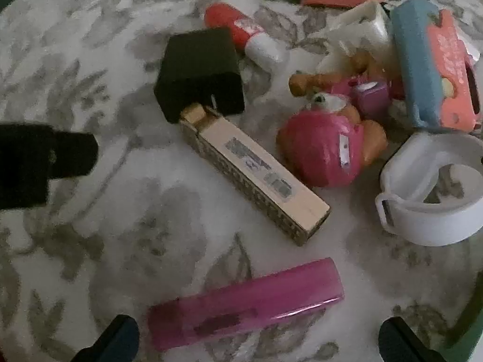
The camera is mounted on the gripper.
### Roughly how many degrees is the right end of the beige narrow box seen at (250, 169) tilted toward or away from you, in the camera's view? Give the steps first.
Ends: right (317, 231); left (183, 111)
Axis, left to right (right, down, forward): [0.68, 0.64, -0.36]
Result: 23° toward me.

